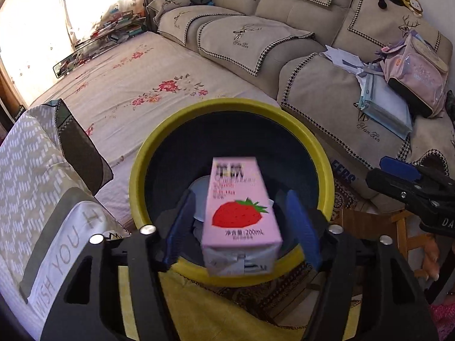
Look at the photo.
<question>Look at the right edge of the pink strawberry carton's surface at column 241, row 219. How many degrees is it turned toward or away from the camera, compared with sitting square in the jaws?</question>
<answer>toward by 1°</answer>
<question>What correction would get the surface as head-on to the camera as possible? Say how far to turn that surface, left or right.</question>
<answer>0°</answer>
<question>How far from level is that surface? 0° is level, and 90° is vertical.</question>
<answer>30°</answer>
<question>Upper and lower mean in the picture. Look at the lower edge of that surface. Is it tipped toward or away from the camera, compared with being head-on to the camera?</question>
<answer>toward</answer>
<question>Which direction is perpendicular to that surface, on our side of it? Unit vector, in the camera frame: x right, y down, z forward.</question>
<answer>x=-0.03, y=-0.85, z=-0.52</answer>
